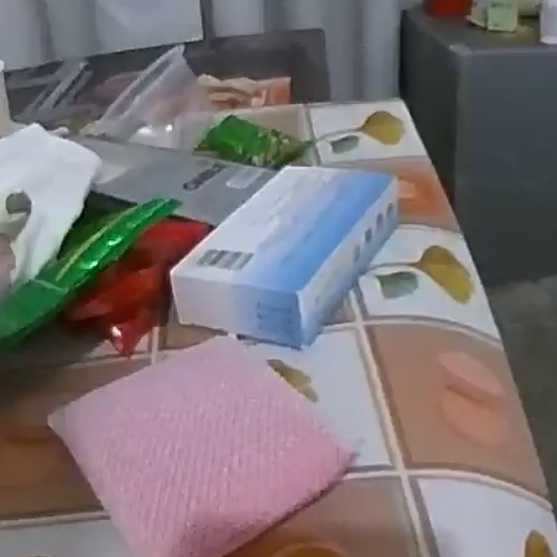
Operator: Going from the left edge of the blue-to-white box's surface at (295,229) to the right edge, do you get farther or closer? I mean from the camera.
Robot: Closer.
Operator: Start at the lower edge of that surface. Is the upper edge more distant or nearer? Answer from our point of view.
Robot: More distant.
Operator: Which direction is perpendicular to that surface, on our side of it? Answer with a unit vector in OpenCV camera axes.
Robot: (-0.11, -0.85, -0.52)
